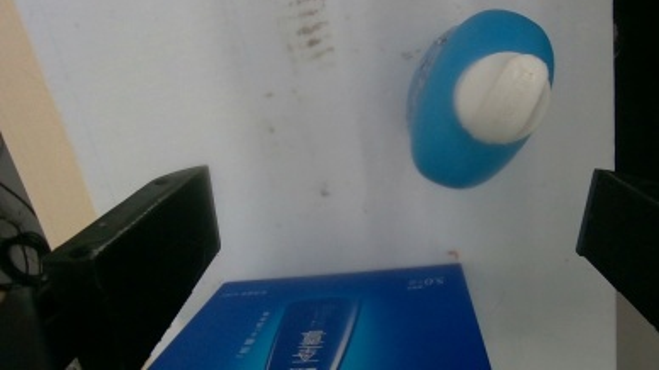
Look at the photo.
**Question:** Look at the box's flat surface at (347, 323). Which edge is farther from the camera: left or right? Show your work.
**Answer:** Normal (right, down, forward): [-0.18, -0.95, -0.27]
Result: left

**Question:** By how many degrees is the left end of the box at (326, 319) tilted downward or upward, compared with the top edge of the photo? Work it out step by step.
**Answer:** Ends: left (157, 329); right (481, 309)
Result: 4° down

